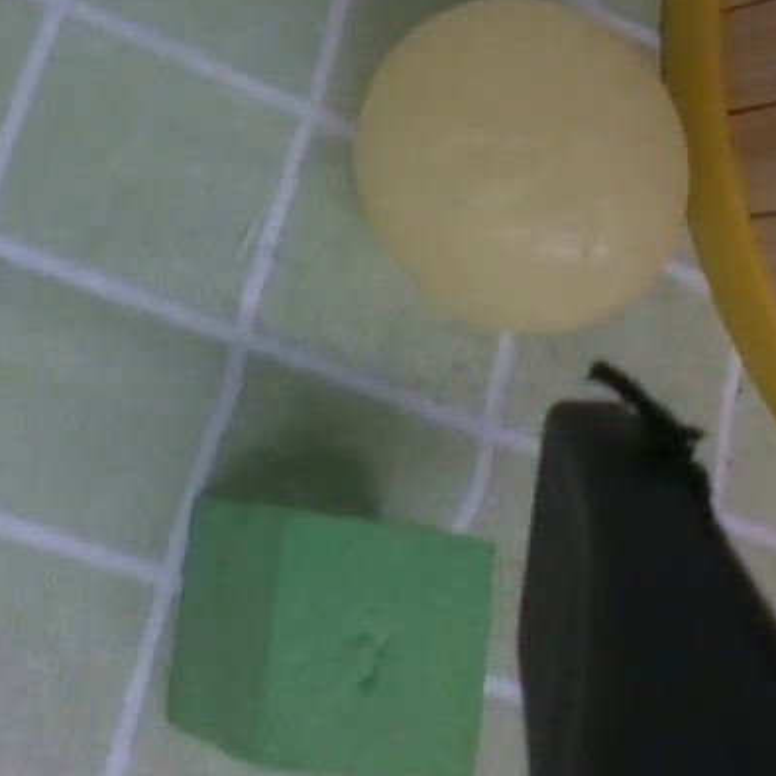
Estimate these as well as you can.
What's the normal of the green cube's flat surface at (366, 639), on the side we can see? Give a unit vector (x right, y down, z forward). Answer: x=0.50, y=-0.05, z=-0.86
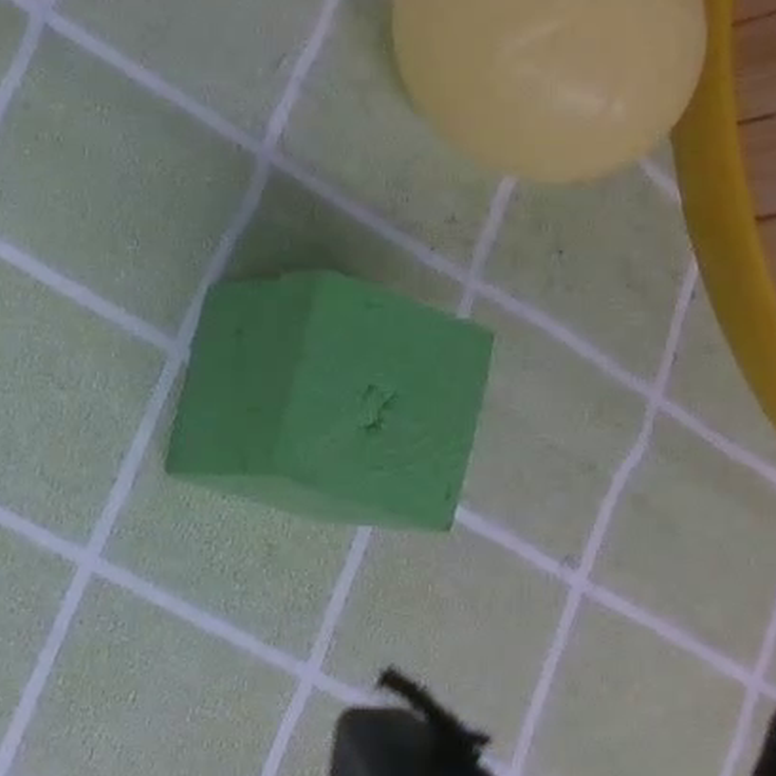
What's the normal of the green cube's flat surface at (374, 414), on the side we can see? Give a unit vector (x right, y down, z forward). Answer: x=0.61, y=-0.06, z=-0.79
